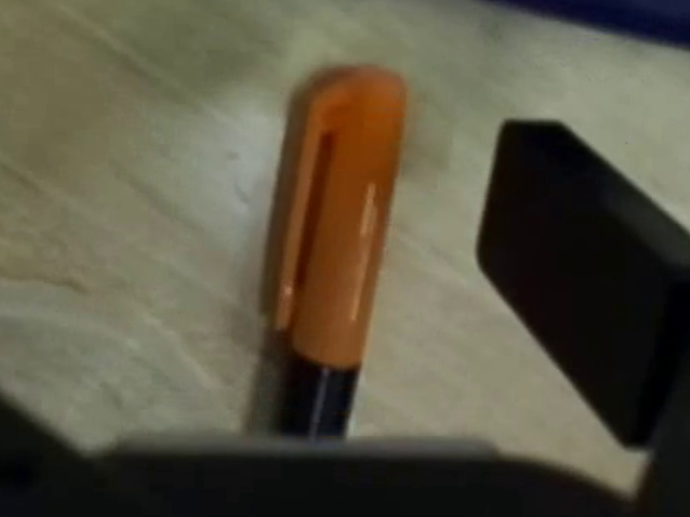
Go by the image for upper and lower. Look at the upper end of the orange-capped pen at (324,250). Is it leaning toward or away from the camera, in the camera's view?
Toward

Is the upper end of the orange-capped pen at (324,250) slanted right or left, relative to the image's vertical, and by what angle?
8 degrees right

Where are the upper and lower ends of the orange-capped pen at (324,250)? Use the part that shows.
(350,62) and (297,446)

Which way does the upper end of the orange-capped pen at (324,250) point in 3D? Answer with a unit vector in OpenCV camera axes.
[0.15, -0.91, -0.37]

